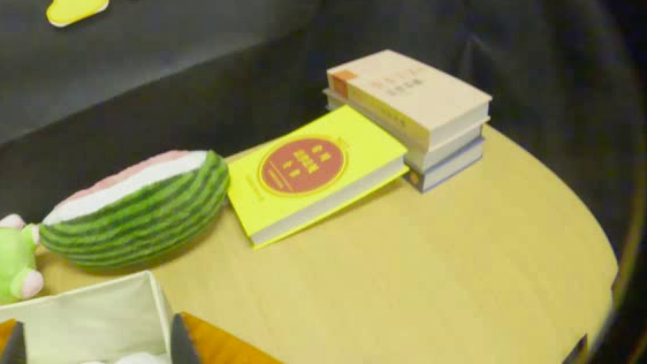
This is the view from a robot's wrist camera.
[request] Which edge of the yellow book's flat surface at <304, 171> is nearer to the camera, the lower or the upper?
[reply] The lower edge.
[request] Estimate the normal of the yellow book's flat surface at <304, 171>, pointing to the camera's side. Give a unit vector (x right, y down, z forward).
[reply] (-0.17, -0.69, -0.70)
